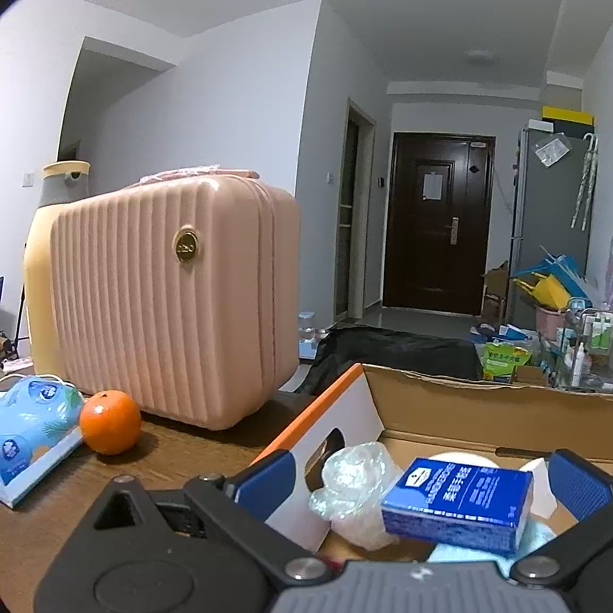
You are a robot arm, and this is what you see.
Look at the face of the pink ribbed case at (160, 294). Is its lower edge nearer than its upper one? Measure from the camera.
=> no
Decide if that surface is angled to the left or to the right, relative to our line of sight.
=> to the left
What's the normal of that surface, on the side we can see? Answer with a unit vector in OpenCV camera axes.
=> x=-0.39, y=0.18, z=-0.90
